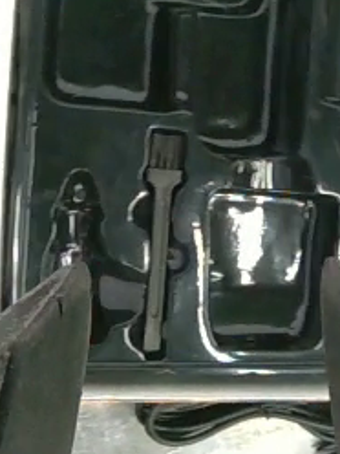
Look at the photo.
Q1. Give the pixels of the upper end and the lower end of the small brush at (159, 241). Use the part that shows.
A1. (167, 131) and (152, 354)

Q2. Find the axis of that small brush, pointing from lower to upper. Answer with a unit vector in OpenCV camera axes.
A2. (0.07, -0.99, -0.11)

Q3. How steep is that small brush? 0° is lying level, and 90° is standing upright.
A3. 1°

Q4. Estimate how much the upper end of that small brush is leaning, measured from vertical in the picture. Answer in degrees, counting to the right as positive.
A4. 4

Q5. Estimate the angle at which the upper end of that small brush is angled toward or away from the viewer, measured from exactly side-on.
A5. toward the viewer by 8°

